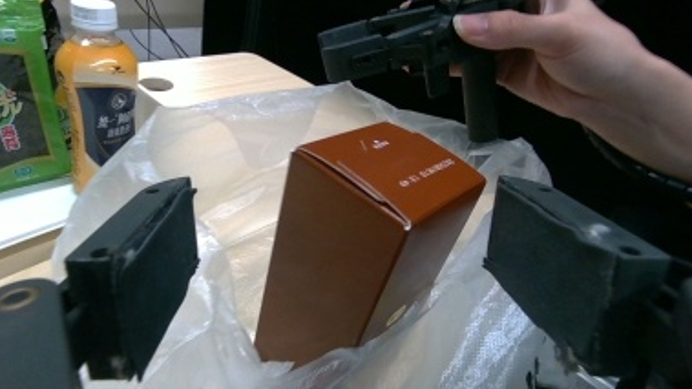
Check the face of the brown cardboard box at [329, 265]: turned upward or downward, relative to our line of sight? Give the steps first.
Normal (right, down, forward): [-0.59, 0.33, -0.74]
Result: Down.
